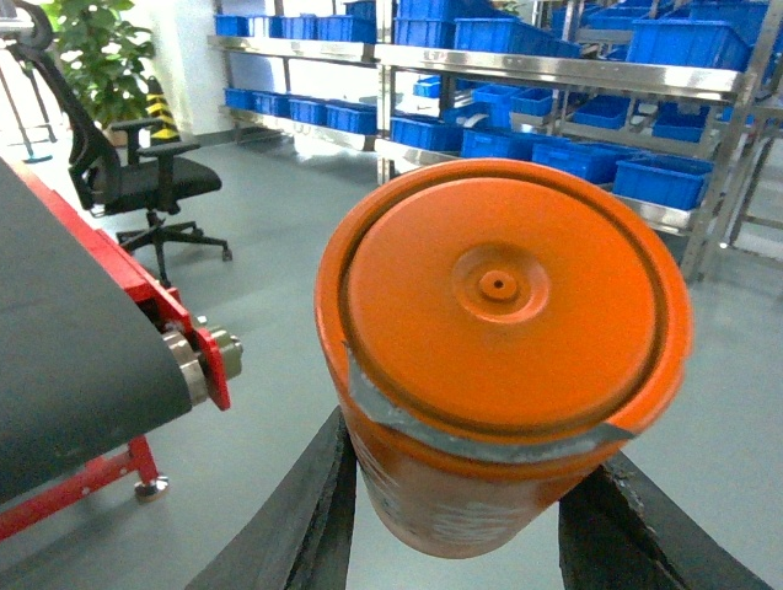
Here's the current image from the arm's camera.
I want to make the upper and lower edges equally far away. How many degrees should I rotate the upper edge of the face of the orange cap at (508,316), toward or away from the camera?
turn it 12° toward the camera
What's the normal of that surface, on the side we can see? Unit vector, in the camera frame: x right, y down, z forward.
(-0.01, -0.25, -0.97)
